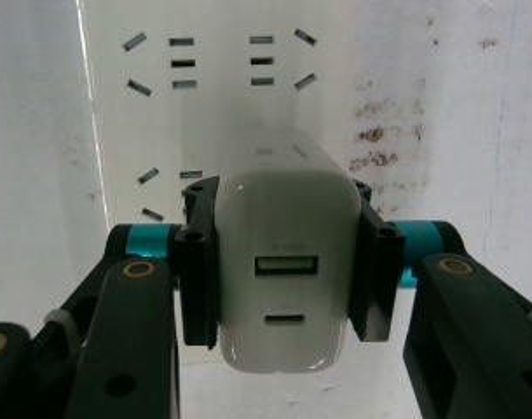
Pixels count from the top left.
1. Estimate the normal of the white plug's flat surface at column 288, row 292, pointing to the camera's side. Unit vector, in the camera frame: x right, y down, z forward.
[0.11, 0.34, -0.94]
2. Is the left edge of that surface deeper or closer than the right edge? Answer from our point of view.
Closer.
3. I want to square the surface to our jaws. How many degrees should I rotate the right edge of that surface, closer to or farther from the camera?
Turn it closer to the camera by 2 deg.
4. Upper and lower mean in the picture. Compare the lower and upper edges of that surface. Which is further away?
Lower.
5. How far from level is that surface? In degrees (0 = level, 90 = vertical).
6 deg.
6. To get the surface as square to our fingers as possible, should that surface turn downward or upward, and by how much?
Turn it up by 2 deg.
